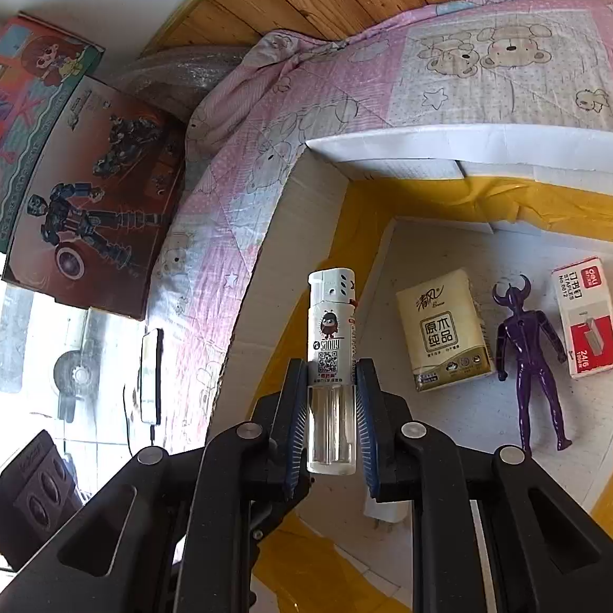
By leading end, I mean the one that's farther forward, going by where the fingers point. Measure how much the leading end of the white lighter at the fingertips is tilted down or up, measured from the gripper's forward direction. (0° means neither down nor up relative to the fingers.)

61 deg up

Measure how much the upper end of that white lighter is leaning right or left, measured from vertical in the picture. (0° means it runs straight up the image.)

1 deg left

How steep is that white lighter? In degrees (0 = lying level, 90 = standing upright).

4 deg

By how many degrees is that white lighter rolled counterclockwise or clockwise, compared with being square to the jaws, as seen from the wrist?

2 deg counterclockwise

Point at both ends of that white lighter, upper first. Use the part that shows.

329,268 and 334,474

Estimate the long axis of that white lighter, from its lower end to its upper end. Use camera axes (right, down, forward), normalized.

[-0.01, -0.98, 0.19]

